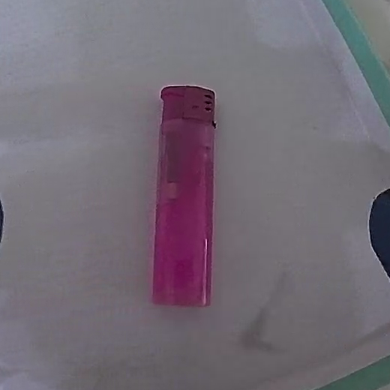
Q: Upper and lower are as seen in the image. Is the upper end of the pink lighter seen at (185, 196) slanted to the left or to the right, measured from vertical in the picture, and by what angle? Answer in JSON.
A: {"direction": "right", "degrees": 2}
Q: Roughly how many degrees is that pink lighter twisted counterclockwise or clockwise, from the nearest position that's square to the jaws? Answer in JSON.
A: {"direction": "CW", "degrees": 2}
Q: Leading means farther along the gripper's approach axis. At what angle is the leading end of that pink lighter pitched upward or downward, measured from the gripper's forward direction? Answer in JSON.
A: {"direction": "up", "degrees": 47}
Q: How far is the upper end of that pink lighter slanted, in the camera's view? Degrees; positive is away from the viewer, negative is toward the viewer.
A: 11
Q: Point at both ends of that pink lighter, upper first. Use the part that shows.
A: (188, 86) and (182, 306)
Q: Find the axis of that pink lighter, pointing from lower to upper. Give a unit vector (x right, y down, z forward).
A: x=0.02, y=-0.98, z=0.19
